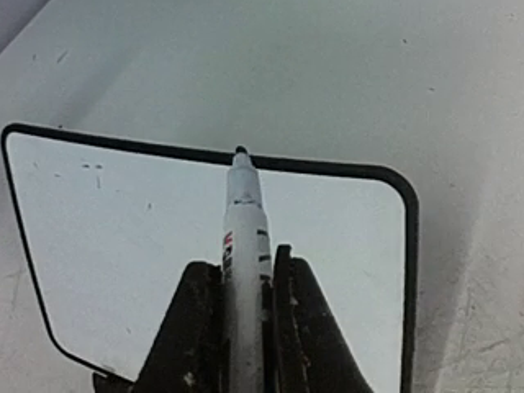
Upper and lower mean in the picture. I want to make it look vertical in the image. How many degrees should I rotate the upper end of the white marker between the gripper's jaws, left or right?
Turn it left by 1°.
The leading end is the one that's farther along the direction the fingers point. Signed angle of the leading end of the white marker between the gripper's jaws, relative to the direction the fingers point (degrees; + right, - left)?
1
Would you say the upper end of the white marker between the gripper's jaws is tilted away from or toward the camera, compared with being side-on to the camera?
Away.
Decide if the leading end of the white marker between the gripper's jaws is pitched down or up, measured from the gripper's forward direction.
Down.
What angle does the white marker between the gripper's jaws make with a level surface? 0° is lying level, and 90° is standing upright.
23°.
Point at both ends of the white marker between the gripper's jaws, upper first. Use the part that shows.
<247, 148> and <244, 392>
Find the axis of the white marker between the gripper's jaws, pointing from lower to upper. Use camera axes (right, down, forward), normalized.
[-0.02, -0.52, 0.85]
